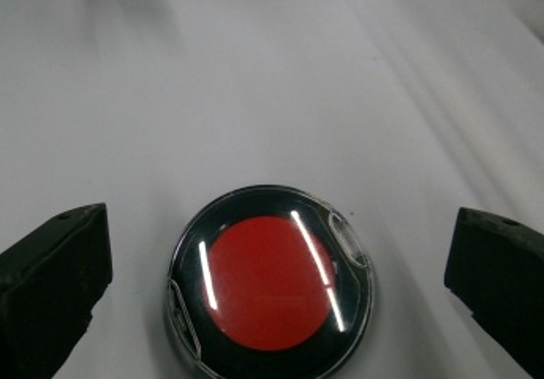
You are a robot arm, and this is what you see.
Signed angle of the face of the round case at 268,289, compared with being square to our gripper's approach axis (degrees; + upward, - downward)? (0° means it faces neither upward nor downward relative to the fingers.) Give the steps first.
Normal (right, down, forward): [0.02, -0.41, -0.91]
Fingers: [-0.08, -0.31, 0.95]
Result: 42

